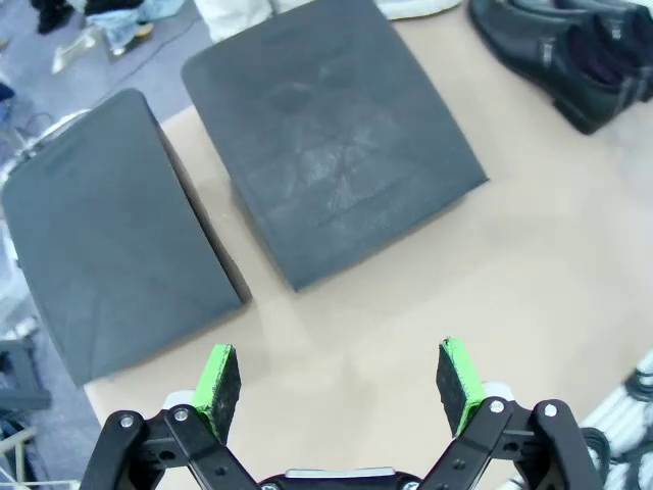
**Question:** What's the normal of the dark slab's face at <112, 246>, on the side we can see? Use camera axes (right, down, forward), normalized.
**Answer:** x=0.09, y=-0.01, z=-1.00

